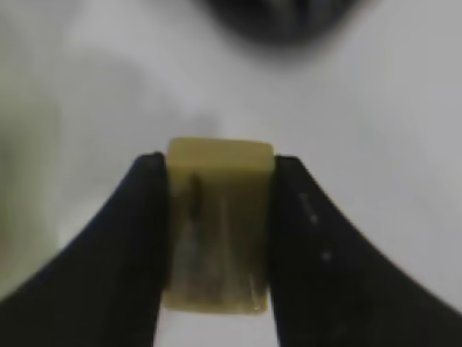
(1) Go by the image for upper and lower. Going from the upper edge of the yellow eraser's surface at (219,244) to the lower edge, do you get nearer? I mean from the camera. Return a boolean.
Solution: false
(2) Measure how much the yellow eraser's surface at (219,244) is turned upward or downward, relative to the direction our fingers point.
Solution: 8° up
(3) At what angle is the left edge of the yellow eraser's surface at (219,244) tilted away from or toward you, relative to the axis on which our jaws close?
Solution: 2° toward
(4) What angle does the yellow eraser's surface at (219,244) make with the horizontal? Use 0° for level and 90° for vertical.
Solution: 24°
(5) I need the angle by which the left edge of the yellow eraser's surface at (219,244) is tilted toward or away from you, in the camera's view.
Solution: 4° toward
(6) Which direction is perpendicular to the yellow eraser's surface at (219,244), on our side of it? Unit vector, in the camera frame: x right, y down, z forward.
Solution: x=0.08, y=0.43, z=-0.90
